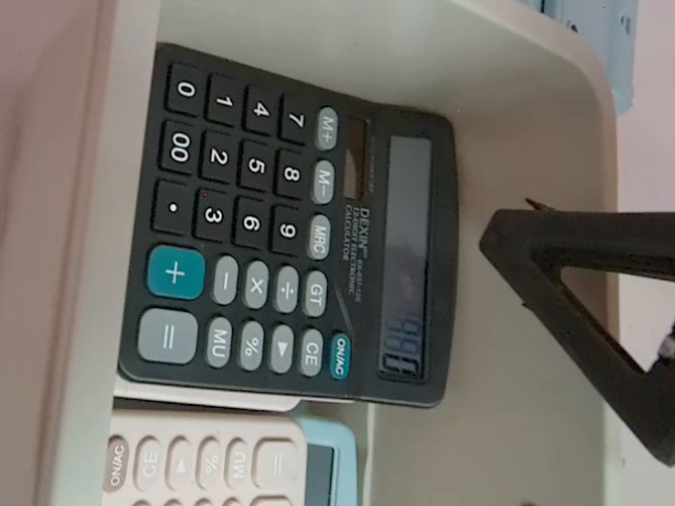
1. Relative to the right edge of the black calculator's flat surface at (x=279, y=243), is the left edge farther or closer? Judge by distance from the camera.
closer
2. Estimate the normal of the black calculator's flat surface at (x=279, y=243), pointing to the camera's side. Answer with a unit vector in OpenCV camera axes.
x=0.62, y=-0.03, z=-0.79
